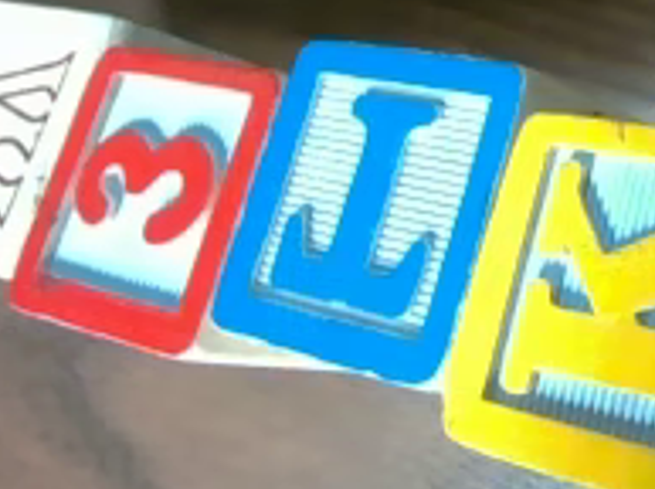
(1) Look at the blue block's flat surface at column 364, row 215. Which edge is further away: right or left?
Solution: left
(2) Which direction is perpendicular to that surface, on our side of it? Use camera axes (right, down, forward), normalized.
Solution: x=-0.68, y=-0.14, z=-0.72
